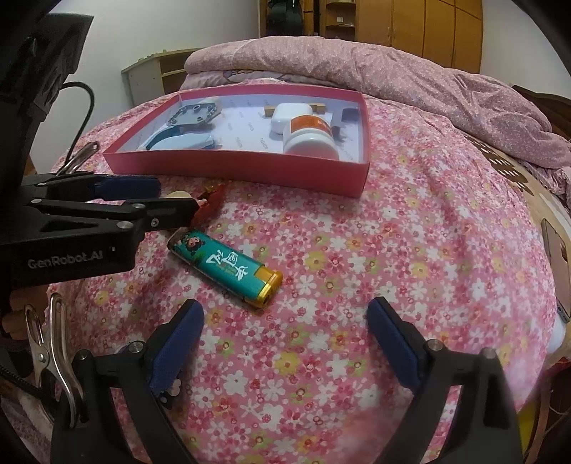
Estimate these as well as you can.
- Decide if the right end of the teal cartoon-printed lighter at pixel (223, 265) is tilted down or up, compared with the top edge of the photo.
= Down.
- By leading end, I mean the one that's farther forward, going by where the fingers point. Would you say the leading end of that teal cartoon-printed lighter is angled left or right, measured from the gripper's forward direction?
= Left.
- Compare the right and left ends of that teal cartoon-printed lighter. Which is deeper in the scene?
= The left end.
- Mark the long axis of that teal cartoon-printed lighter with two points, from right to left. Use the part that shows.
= (274, 296) and (173, 232)
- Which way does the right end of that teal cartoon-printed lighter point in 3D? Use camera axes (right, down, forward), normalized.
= x=0.85, y=0.41, z=-0.32
